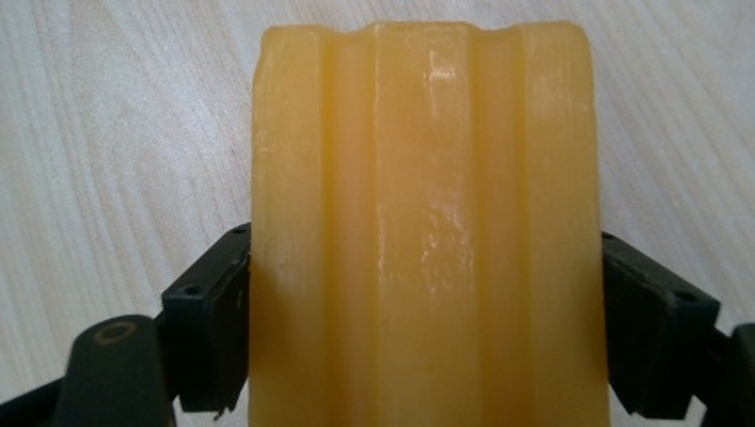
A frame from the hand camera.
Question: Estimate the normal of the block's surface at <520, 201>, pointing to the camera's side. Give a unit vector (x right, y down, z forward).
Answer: [0.00, -0.08, -1.00]

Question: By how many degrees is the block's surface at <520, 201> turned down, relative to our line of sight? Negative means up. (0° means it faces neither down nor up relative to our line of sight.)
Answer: -7

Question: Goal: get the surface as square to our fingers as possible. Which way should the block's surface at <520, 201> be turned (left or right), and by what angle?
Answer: 0°

